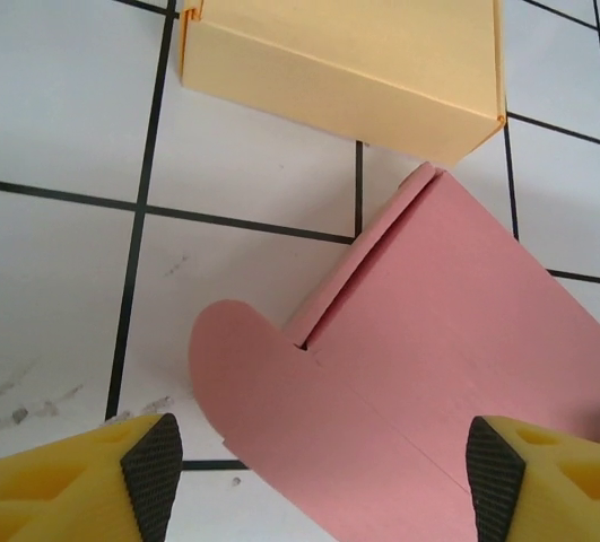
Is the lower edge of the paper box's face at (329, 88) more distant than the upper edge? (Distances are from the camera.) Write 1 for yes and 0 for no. 1
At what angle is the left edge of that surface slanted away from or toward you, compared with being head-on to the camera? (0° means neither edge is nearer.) 4° away
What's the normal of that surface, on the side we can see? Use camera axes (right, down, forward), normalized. [-0.08, 0.93, -0.36]
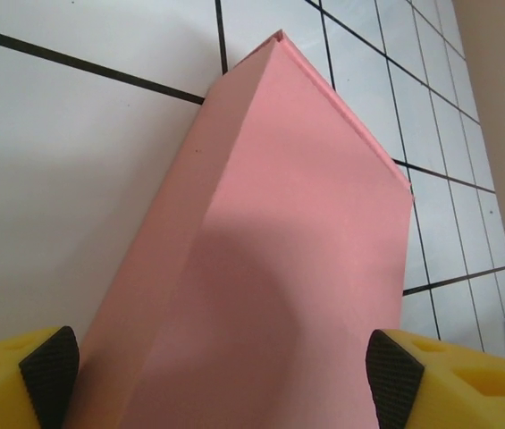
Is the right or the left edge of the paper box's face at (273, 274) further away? right
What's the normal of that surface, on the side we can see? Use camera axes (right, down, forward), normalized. [0.69, -0.17, -0.71]
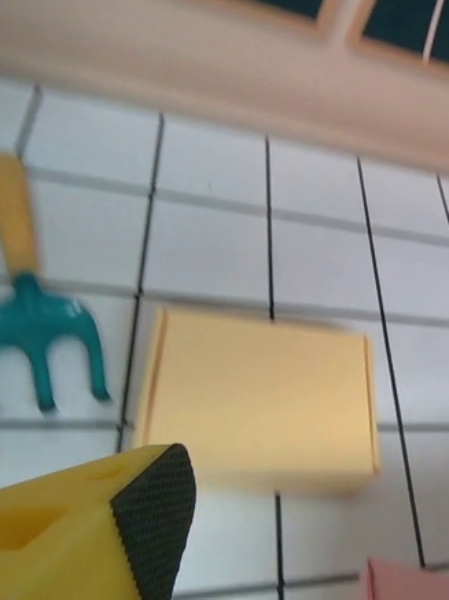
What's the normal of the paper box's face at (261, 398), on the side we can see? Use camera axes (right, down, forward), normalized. [0.17, -0.51, -0.84]
